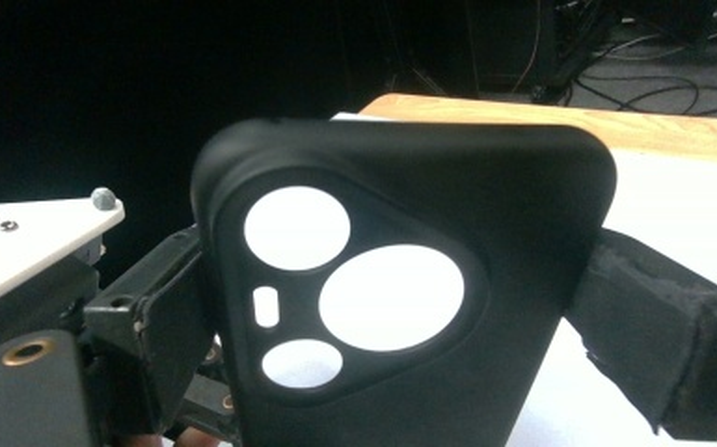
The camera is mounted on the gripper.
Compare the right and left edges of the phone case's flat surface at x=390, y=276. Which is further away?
right

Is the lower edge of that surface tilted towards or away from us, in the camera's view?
away

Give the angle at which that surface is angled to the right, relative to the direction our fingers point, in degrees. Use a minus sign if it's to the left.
7

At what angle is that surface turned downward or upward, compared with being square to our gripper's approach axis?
7° down

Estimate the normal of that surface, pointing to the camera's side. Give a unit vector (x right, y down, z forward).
x=0.14, y=0.42, z=-0.90

